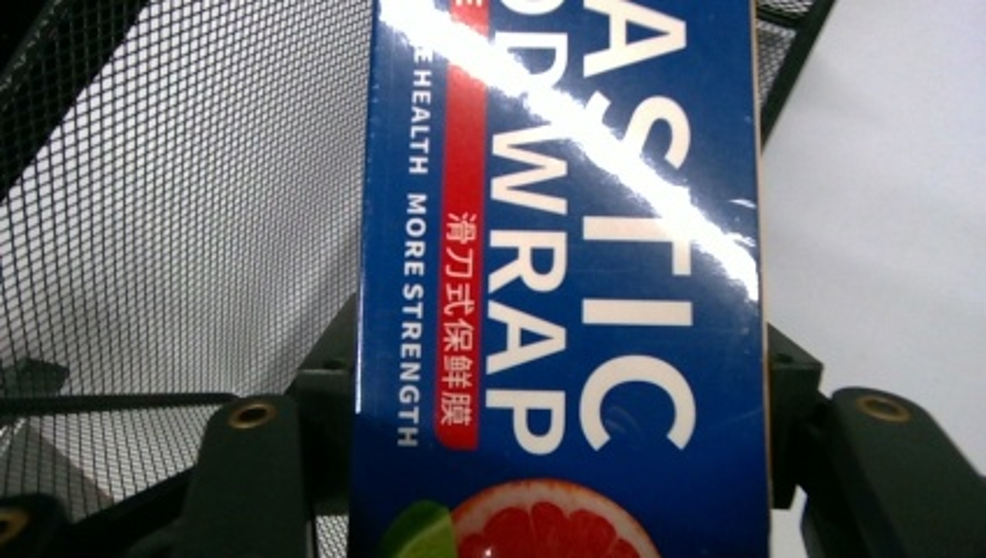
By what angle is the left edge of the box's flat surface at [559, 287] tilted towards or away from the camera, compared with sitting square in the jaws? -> 1 deg away
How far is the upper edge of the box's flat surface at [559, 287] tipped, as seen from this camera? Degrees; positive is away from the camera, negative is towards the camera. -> 5
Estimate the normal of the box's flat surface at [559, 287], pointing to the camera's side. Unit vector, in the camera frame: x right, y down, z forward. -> (-0.02, -0.10, -1.00)
